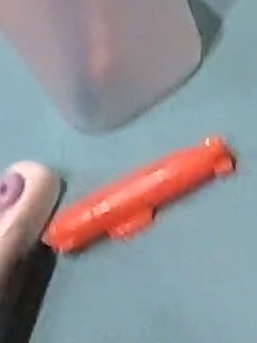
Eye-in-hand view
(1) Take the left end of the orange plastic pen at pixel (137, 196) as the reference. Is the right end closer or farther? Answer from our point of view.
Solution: closer
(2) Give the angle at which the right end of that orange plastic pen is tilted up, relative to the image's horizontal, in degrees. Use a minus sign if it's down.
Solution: 29
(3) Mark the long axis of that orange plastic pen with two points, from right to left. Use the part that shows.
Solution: (230, 148) and (47, 248)
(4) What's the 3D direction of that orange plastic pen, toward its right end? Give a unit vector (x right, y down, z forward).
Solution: (0.88, -0.45, -0.16)
